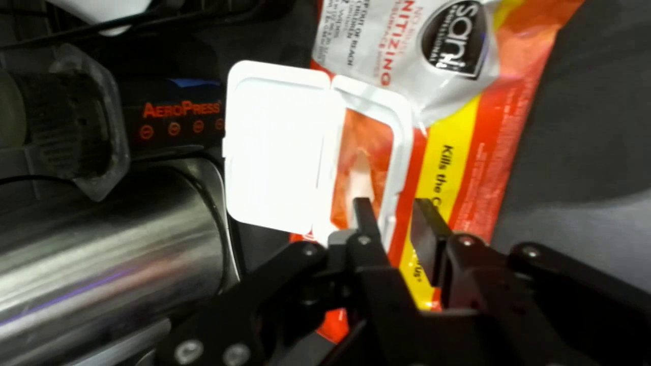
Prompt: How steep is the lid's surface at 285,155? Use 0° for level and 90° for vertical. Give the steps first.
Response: Normal (right, down, forward): (0.18, 0.41, -0.90)
Up: (-0.52, 0.21, -0.83)
Result: 43 degrees

